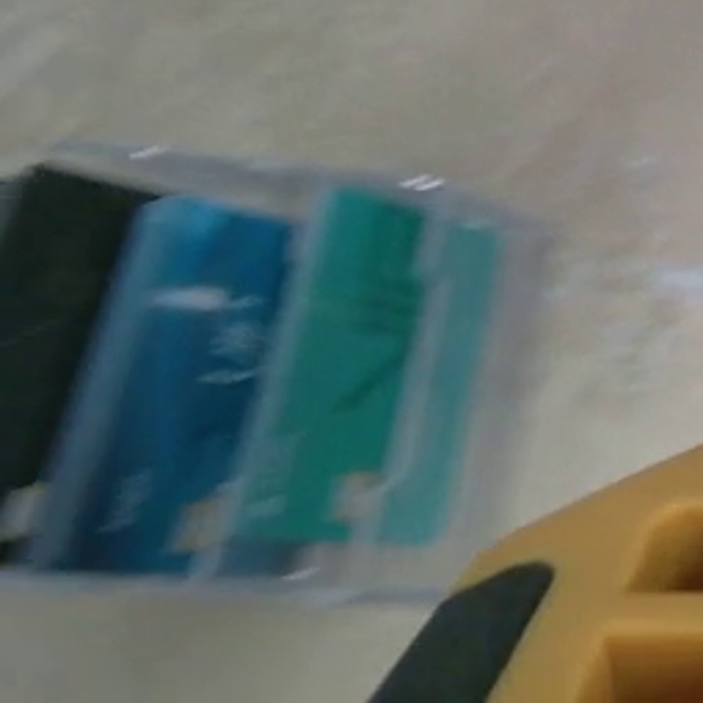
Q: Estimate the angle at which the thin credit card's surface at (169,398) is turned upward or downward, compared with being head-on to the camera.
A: 1° up
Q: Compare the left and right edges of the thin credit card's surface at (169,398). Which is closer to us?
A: Left
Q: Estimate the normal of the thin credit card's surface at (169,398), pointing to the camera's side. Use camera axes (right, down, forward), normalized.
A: x=0.38, y=-0.05, z=-0.93
